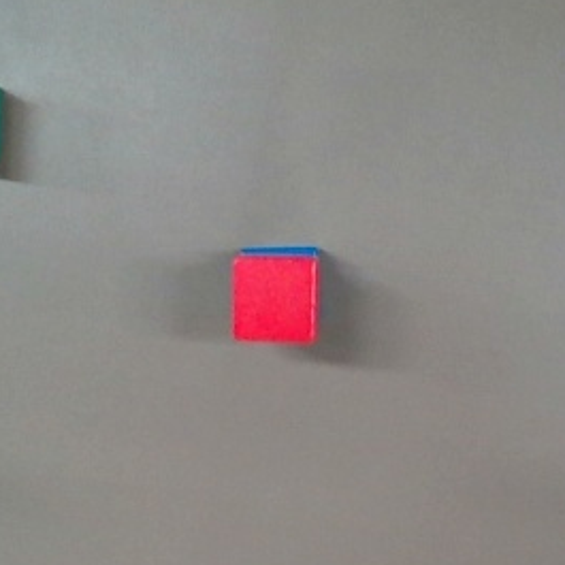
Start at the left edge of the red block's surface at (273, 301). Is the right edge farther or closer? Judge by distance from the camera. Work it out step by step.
Normal (right, down, forward): (-0.19, 0.04, -0.98)
Result: closer
